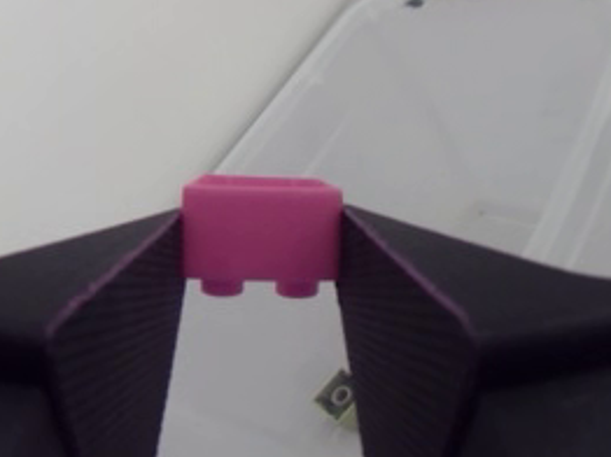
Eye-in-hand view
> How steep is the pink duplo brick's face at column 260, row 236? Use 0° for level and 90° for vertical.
61 degrees.
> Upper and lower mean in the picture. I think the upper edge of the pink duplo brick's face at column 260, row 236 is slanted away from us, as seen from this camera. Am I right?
No.
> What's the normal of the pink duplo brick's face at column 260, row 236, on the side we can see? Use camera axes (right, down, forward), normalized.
(0.09, 0.17, -0.98)
